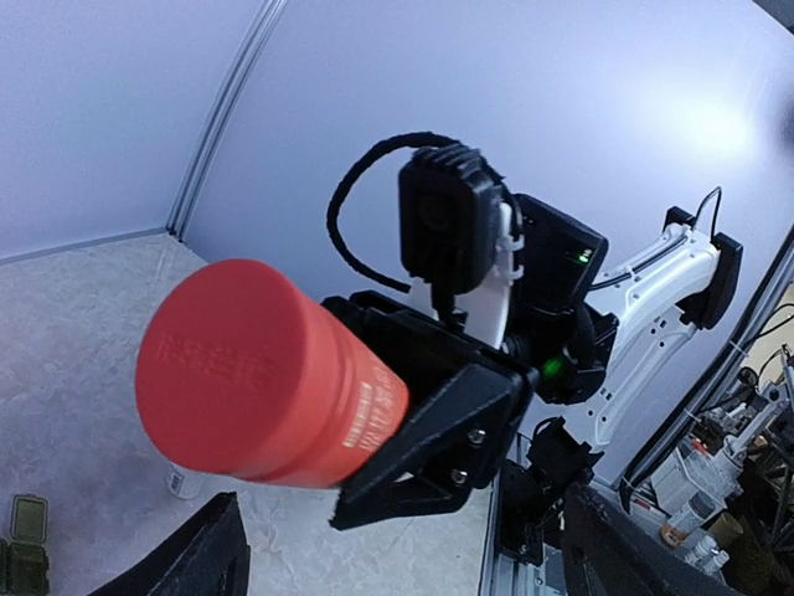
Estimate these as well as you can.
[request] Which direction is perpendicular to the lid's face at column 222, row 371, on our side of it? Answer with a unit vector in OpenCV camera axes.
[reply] [-0.14, -0.39, -0.91]
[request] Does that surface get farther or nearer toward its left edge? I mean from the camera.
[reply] Farther.
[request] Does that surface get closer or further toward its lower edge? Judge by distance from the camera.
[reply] Closer.
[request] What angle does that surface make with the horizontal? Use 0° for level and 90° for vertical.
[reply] 57 degrees.
